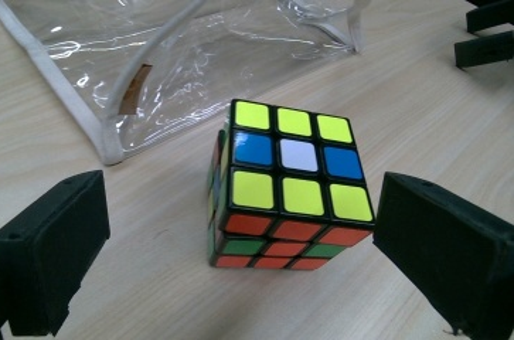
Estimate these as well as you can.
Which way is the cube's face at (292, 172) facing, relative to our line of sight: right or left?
Right.
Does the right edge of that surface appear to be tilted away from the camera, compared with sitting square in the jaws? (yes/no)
Yes.
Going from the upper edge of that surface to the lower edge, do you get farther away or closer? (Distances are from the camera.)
Closer.
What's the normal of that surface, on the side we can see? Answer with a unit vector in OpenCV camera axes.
x=0.26, y=-0.55, z=-0.79
